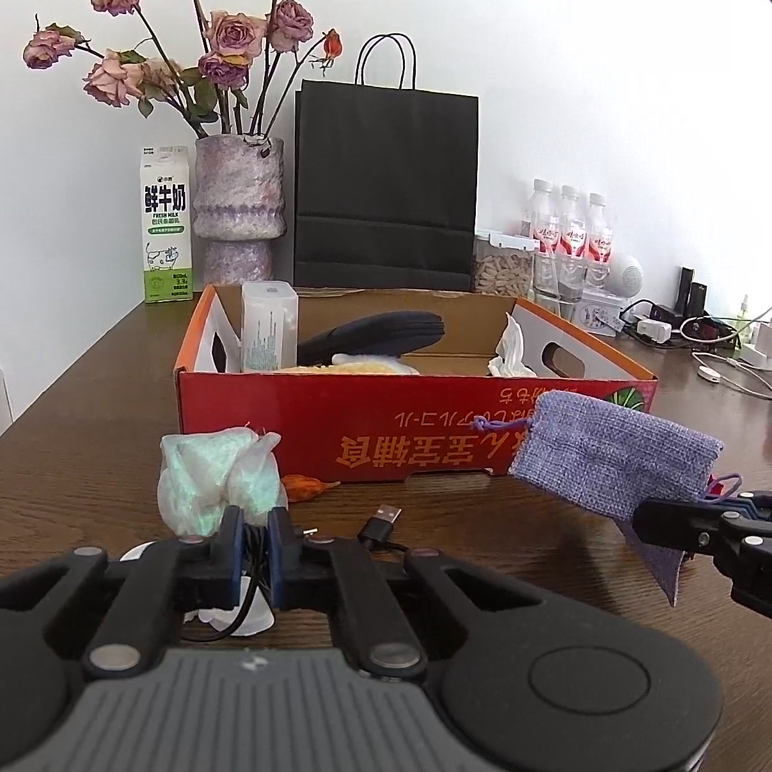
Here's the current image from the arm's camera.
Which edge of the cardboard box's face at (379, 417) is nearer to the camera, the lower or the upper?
Upper.
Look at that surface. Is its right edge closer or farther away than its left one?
Farther away.
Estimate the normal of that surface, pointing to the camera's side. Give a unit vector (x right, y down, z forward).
(0.25, 0.44, -0.86)
